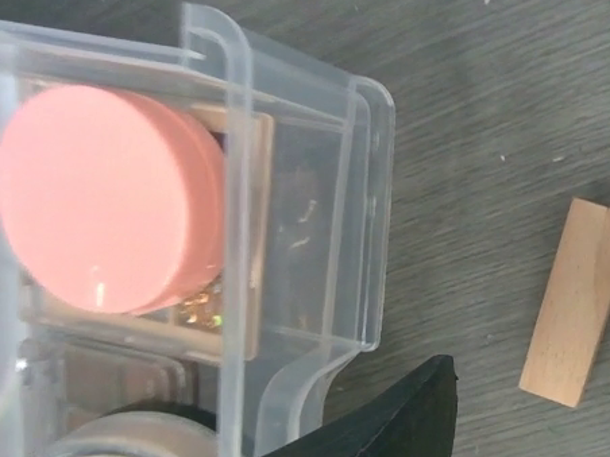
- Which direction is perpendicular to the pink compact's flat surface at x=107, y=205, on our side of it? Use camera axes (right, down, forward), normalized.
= (-0.54, 0.07, -0.84)
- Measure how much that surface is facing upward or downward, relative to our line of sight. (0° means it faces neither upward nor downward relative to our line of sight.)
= 5 degrees down
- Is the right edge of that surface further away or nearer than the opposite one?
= Nearer
